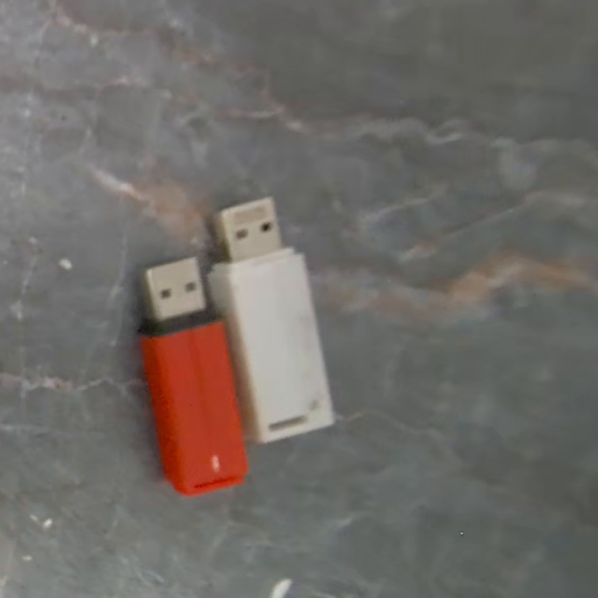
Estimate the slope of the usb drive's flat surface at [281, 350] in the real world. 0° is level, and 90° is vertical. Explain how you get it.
Normal (right, down, forward): x=0.64, y=0.05, z=-0.76
Up: x=0.66, y=0.05, z=-0.75
Result: 1 degree
